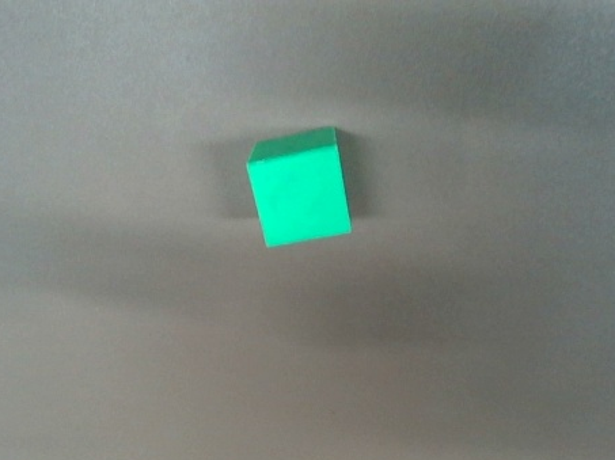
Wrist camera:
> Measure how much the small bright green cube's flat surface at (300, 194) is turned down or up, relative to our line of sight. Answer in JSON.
{"direction": "down", "degrees": 16}
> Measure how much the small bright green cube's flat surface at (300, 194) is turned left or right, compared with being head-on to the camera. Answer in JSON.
{"direction": "left", "degrees": 2}
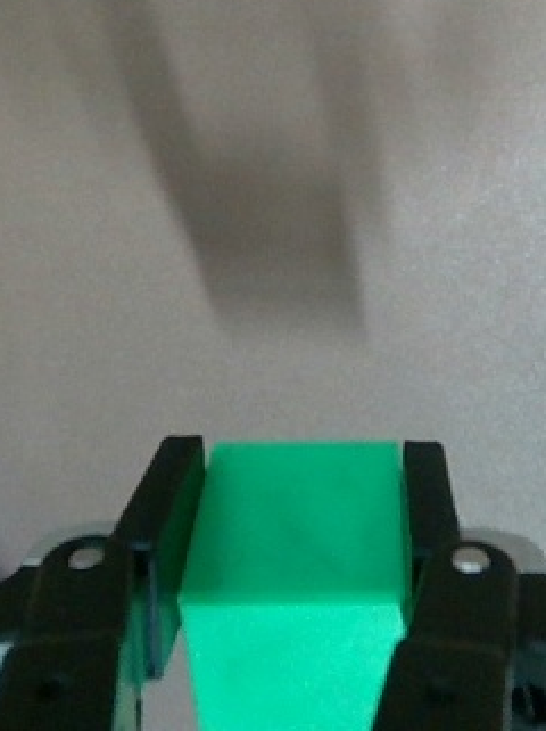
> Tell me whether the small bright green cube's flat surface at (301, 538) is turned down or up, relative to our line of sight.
Up
